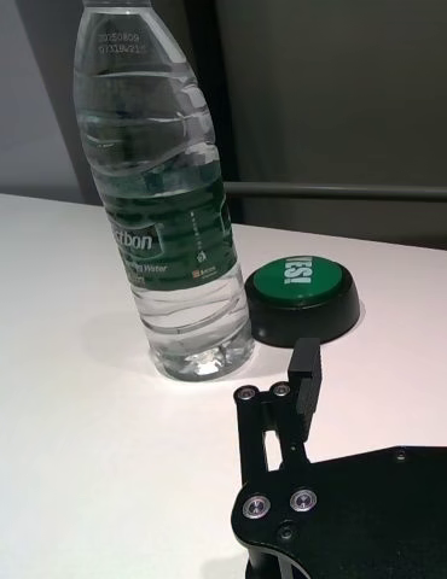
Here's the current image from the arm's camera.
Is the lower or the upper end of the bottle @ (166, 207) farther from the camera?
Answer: lower
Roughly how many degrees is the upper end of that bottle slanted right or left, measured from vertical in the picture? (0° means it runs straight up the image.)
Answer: left by 15 degrees
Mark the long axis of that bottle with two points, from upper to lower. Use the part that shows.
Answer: (112, 0) and (211, 378)
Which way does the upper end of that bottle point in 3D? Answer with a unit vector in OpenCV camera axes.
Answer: x=-0.18, y=-0.87, z=-0.45
